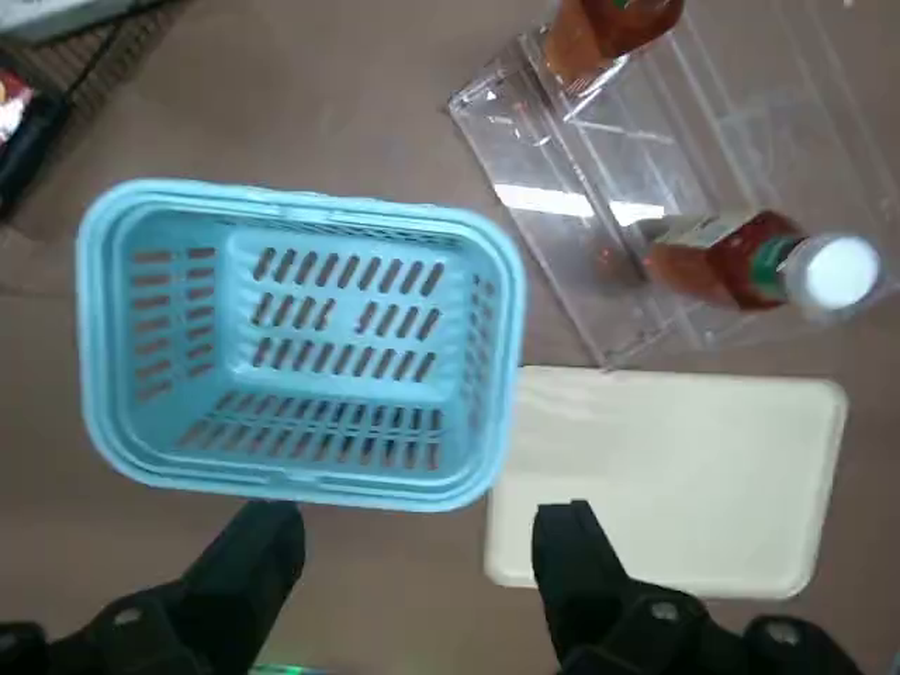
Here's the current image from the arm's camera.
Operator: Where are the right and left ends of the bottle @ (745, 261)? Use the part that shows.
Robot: (878, 279) and (635, 246)
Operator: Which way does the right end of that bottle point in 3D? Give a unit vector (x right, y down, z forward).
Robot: (0.13, 0.22, -0.97)
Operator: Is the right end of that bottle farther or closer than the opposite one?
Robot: closer
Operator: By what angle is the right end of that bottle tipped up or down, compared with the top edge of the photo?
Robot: down by 8 degrees
